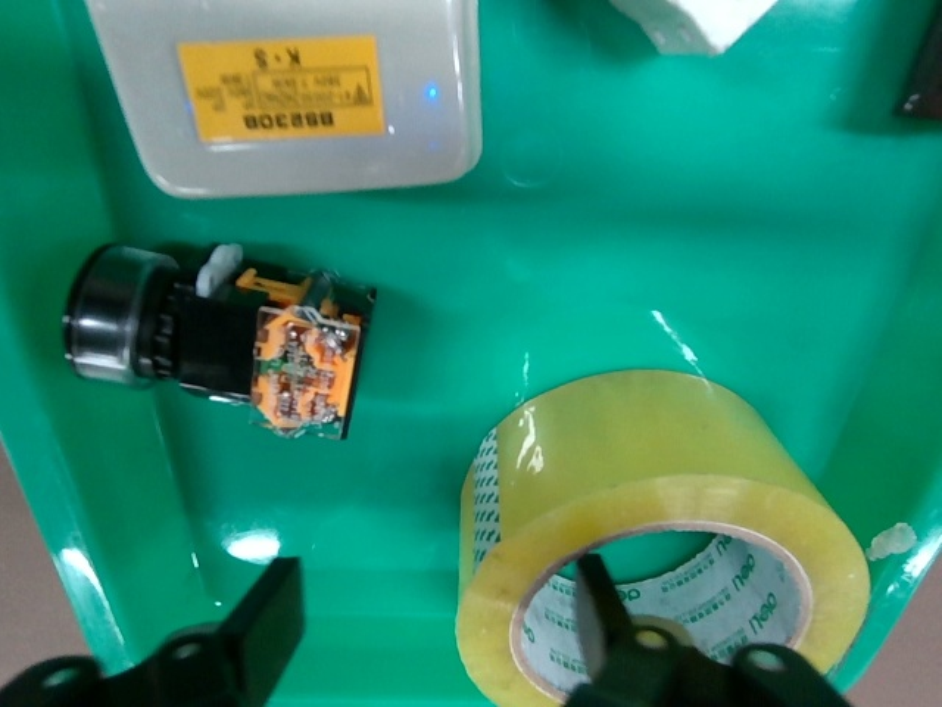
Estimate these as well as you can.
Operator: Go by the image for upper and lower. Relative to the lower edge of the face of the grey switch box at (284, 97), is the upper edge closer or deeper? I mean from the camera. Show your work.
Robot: Normal (right, down, forward): (0.02, 0.53, -0.85)
Result: Closer.
